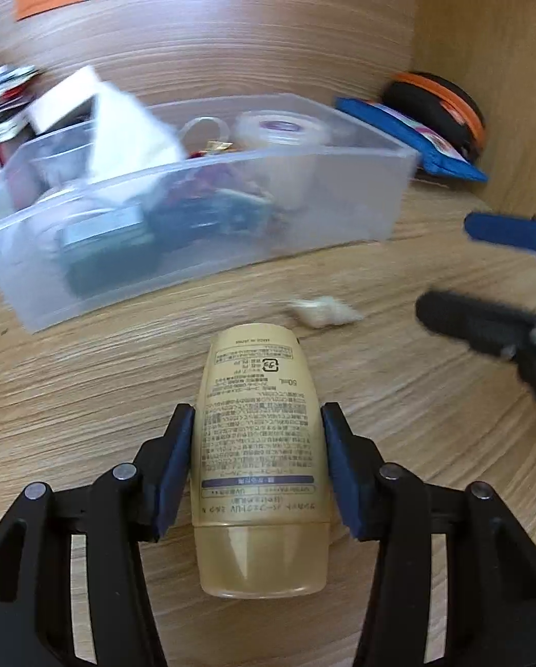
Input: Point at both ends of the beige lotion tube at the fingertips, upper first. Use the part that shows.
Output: (256, 323) and (260, 599)
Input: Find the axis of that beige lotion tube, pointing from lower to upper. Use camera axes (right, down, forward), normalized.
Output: x=-0.03, y=-0.79, z=0.61
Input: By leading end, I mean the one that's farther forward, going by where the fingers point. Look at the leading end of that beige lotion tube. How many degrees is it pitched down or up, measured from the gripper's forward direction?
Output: Up by 37°
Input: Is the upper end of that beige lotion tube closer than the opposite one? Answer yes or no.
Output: No
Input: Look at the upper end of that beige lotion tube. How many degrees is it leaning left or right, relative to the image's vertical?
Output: Left by 1°
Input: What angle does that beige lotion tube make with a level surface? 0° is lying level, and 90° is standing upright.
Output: 0°
